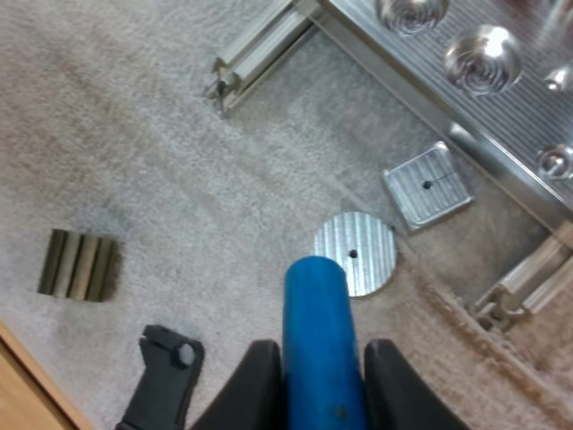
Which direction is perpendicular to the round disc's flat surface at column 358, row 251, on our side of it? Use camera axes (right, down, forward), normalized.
(-0.19, -0.21, -0.96)
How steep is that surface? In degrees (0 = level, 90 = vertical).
1°
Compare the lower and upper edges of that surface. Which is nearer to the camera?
Lower
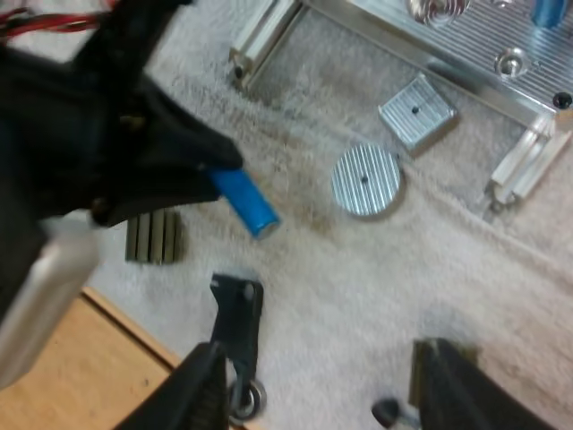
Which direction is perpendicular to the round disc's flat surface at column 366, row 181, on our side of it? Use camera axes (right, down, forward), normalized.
(-0.35, -0.20, -0.92)
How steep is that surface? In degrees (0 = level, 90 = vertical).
2°
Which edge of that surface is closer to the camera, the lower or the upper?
Lower
